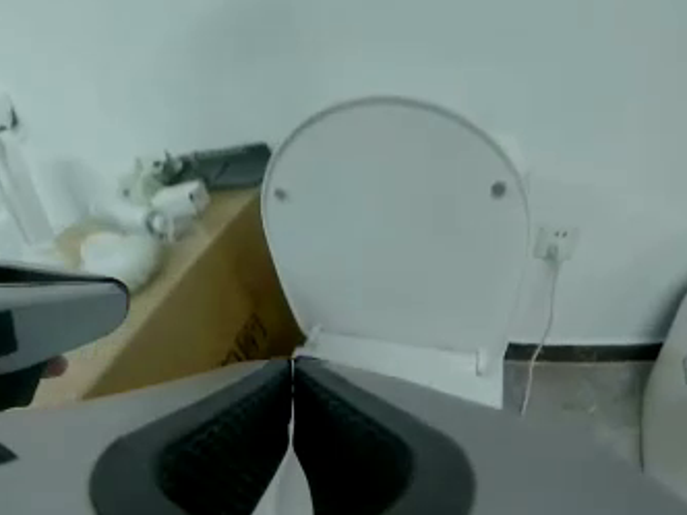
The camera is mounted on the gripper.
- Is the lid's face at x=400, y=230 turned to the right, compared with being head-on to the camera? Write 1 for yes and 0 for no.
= 0
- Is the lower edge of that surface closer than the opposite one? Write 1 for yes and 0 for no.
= 0
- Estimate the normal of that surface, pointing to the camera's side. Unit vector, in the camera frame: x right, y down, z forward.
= [-0.27, 0.61, -0.75]
